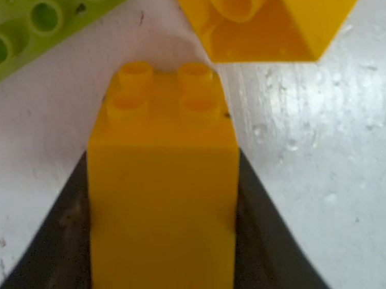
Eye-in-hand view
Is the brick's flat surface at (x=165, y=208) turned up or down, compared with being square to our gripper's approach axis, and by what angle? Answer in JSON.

{"direction": "up", "degrees": 21}

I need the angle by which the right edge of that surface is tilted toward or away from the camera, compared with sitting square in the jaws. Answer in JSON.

{"direction": "toward", "degrees": 2}

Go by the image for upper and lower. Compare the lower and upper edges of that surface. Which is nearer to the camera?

the upper edge

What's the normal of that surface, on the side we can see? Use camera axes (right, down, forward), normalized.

(0.07, 0.51, -0.86)

